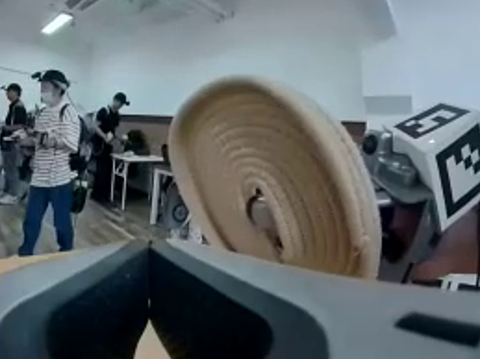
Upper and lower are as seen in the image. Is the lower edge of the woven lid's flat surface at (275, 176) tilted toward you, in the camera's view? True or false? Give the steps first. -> Normal (right, down, forward): (-0.60, 0.46, -0.65)
Result: False
